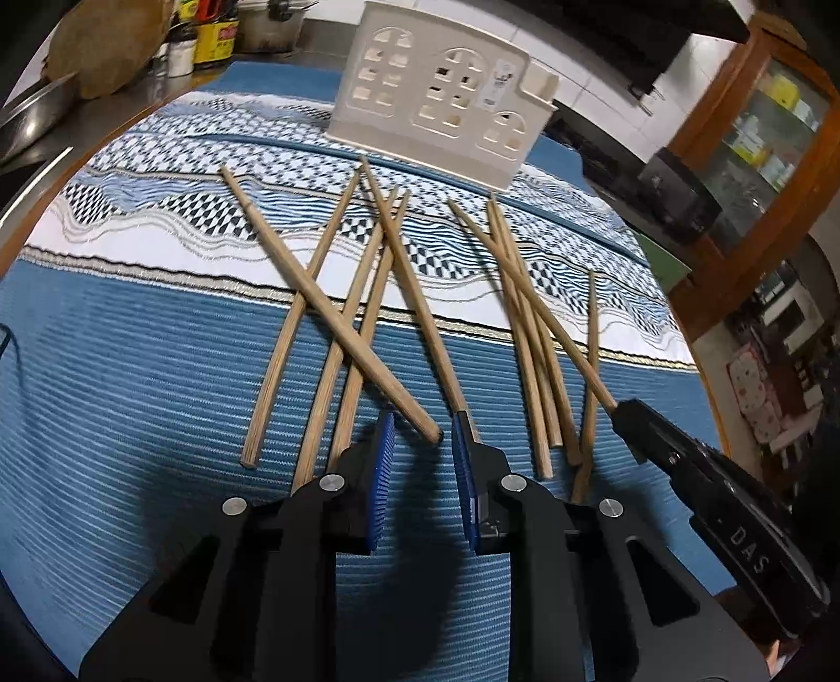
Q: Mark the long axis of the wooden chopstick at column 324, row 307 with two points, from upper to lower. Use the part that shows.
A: column 220, row 167 and column 439, row 441
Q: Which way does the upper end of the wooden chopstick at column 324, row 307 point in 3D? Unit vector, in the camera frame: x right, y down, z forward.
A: (-0.66, -0.71, 0.23)
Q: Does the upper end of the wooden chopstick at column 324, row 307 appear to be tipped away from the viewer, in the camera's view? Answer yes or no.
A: yes
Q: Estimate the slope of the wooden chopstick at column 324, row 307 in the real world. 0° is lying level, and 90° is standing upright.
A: 2°
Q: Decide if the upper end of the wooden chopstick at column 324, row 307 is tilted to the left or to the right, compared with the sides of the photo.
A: to the left
